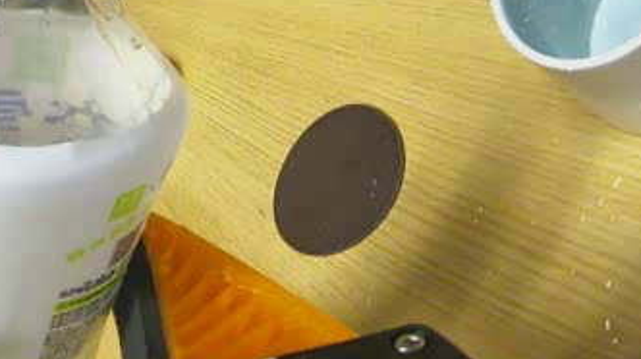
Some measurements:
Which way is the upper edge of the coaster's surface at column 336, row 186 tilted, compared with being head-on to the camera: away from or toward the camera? Away
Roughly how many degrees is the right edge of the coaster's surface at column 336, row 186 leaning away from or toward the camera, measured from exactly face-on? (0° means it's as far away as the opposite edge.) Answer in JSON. {"direction": "toward", "degrees": 38}
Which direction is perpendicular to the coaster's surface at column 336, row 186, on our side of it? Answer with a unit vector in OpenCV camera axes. x=-0.62, y=-0.18, z=-0.76
